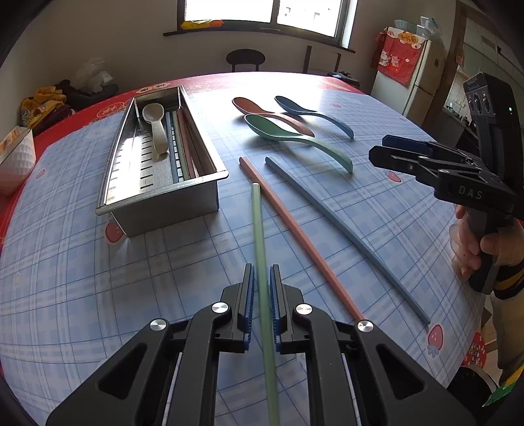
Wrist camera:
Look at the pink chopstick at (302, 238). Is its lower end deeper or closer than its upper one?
Closer
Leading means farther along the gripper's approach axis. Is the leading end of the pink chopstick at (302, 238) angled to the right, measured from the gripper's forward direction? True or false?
False
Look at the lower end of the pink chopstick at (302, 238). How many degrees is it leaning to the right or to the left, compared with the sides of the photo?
To the right by 36 degrees
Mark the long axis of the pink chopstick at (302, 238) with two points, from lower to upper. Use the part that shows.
(361, 321) and (240, 157)
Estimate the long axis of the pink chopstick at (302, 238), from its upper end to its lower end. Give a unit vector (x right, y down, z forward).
[0.48, 0.70, -0.52]
